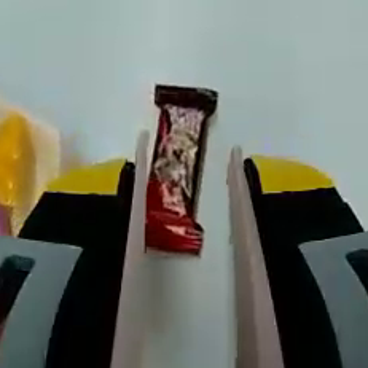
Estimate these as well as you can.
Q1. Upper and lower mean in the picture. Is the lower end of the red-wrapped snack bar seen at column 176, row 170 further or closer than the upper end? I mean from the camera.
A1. Closer

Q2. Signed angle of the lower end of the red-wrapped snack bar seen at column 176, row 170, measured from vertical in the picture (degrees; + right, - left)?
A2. -6

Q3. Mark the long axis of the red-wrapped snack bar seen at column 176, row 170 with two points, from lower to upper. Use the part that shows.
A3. column 167, row 252 and column 185, row 87

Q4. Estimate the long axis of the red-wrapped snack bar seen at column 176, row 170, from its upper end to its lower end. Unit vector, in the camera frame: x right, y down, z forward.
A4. (-0.08, 0.97, -0.25)

